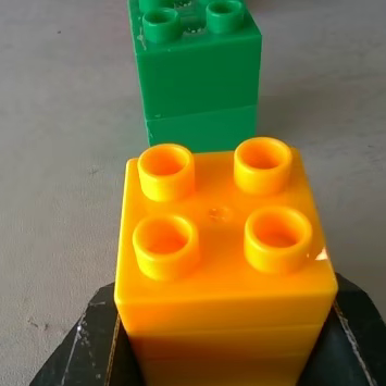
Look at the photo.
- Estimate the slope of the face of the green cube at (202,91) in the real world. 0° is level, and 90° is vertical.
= 88 degrees
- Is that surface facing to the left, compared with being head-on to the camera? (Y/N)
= N
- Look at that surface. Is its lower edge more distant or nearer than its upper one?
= more distant
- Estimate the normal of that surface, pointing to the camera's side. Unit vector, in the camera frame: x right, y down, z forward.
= x=0.12, y=0.72, z=-0.69
